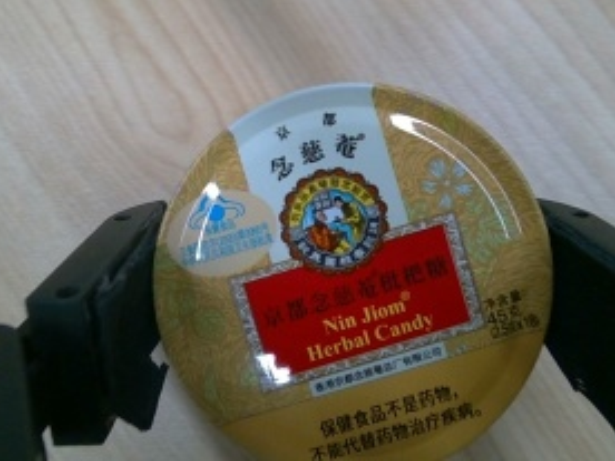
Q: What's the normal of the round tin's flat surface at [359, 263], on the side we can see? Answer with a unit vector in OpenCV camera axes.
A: x=0.02, y=0.07, z=-1.00
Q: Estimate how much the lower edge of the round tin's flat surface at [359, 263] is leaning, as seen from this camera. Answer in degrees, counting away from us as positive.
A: 8
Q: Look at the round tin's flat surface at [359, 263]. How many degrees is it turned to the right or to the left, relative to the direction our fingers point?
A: 0 degrees
